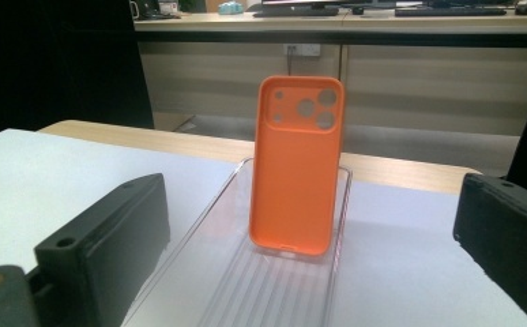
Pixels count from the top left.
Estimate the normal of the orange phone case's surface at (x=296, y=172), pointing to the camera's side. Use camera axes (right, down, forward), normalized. [-0.31, 0.03, -0.95]
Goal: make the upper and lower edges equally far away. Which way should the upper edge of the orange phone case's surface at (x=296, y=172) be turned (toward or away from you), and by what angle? Turn it away from me by 3°
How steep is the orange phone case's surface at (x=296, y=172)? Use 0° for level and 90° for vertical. 60°
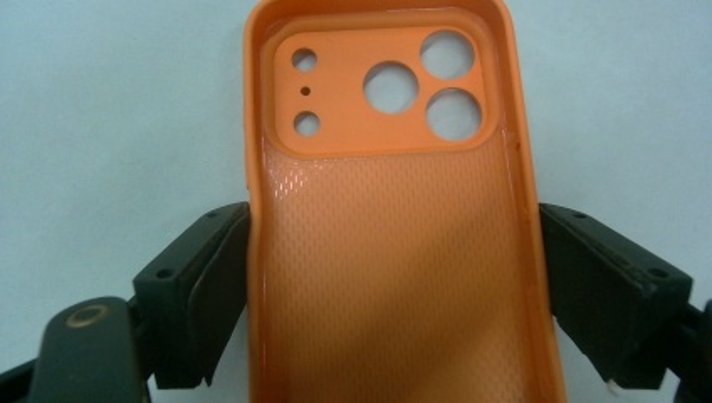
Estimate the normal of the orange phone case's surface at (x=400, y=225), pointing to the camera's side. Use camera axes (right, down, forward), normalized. [0.01, -0.16, -0.99]
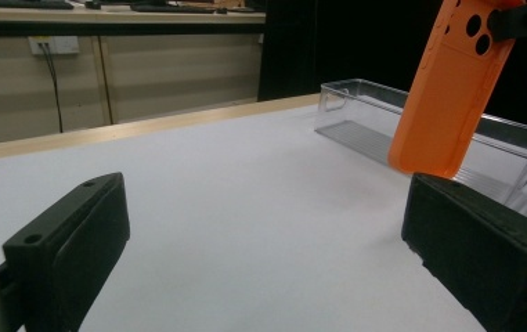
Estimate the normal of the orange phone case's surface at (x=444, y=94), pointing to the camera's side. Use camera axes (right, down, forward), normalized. [0.32, 0.32, -0.89]
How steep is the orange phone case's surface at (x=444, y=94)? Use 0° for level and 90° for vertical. 78°
